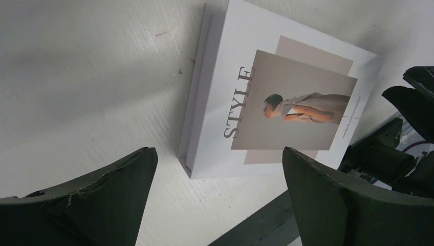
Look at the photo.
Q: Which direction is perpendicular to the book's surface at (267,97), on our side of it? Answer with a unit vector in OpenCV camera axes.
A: (0.42, 0.34, -0.84)
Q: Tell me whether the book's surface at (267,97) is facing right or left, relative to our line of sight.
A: Right
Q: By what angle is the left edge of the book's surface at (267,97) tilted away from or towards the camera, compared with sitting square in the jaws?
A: 26° towards the camera
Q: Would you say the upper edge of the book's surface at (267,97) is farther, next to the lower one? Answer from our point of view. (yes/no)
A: No
